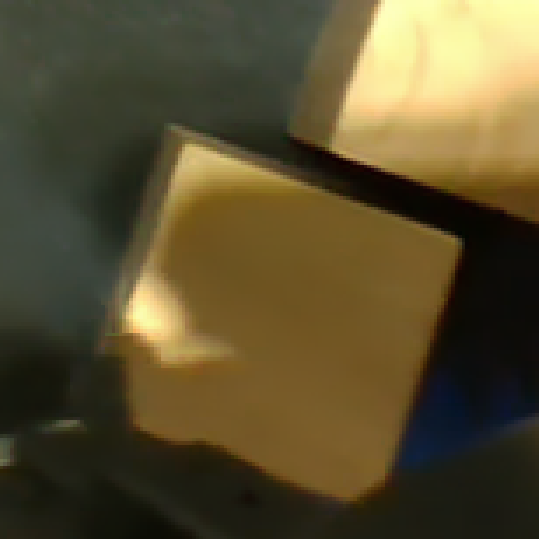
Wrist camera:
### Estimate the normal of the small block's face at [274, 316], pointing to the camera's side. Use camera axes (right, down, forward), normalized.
(0.12, 0.14, -0.98)

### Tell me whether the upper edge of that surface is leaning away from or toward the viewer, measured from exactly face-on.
Toward

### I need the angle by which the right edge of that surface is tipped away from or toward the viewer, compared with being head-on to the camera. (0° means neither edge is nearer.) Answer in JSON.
{"direction": "away", "degrees": 7}

